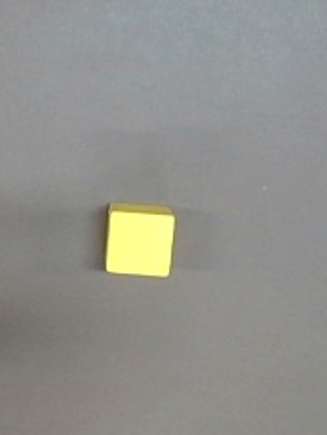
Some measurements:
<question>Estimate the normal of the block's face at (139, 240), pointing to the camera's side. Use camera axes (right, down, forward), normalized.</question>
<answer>x=0.04, y=0.15, z=-0.99</answer>
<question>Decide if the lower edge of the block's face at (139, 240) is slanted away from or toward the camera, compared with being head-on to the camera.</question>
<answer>away from the camera</answer>
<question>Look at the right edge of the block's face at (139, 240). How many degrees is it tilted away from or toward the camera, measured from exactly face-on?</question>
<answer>0°</answer>
